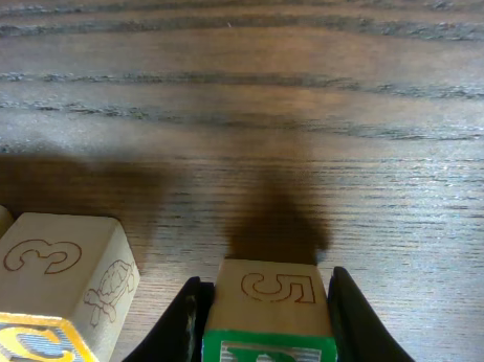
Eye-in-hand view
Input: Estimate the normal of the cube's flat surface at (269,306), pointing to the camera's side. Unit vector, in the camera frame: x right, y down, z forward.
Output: [0.04, -0.92, -0.39]
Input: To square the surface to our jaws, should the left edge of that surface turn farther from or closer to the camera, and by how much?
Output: turn it 3° farther from the camera
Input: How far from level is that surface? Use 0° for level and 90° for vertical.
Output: 74°
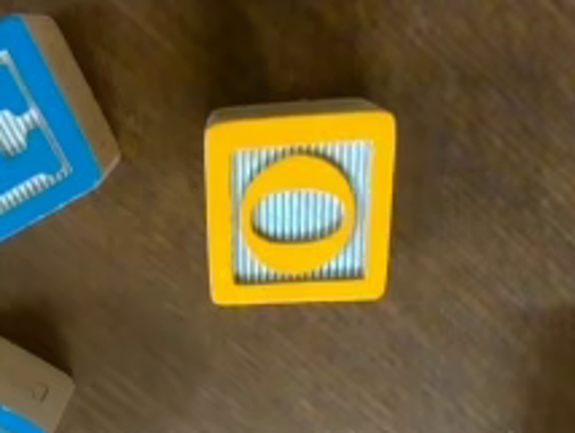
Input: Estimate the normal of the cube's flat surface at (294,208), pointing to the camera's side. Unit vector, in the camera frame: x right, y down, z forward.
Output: [0.06, 0.19, -0.98]
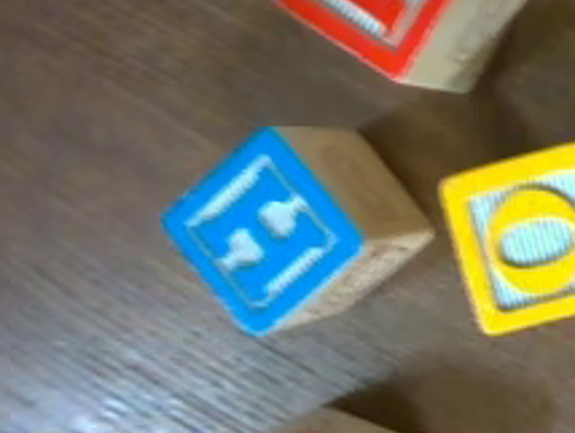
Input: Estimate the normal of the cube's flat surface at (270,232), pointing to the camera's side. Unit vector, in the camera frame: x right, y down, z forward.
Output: [-0.55, 0.06, -0.83]
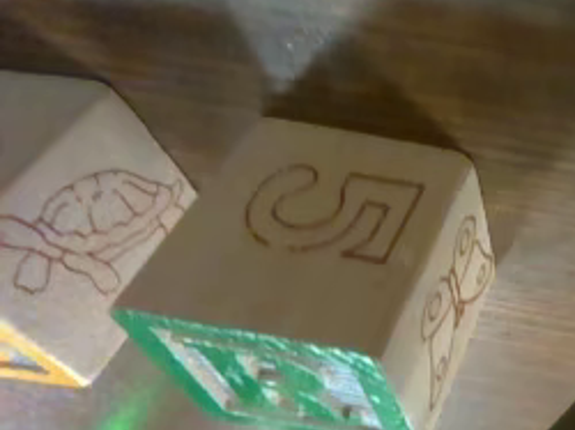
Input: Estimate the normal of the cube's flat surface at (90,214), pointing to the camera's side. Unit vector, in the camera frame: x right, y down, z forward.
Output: [0.80, 0.09, -0.59]
